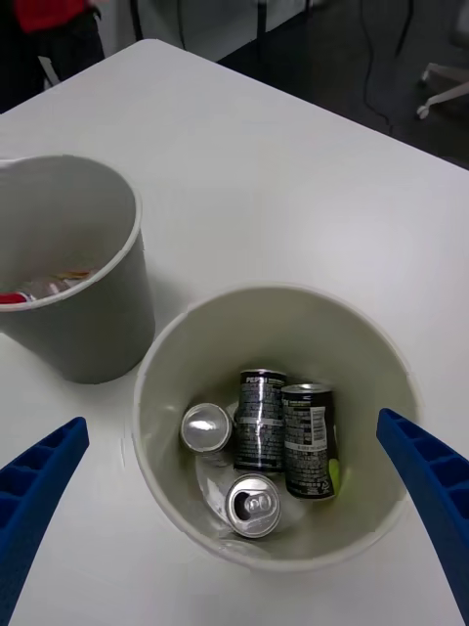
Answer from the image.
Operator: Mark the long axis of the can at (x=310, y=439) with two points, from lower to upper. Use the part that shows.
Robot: (x=314, y=499) and (x=305, y=383)
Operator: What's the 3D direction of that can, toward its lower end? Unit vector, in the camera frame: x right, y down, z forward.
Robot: [0.07, 0.99, -0.09]
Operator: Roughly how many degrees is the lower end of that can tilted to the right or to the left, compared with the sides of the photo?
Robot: 5° right
